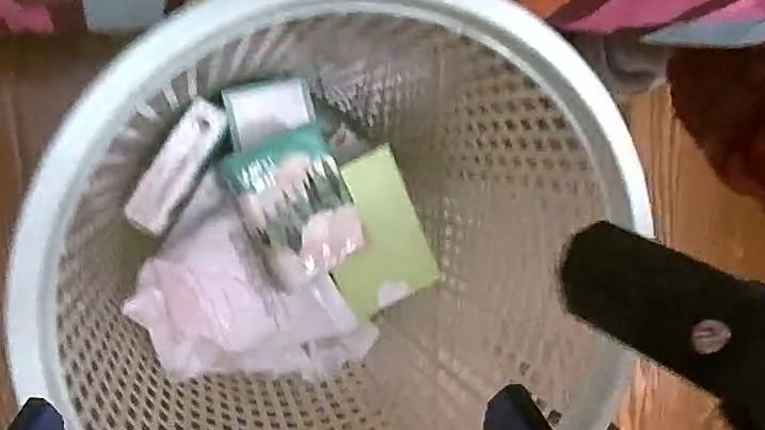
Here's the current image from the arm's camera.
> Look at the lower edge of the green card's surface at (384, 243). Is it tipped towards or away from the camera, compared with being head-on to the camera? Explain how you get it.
Normal (right, down, forward): [0.33, 0.15, -0.93]
Result: away from the camera
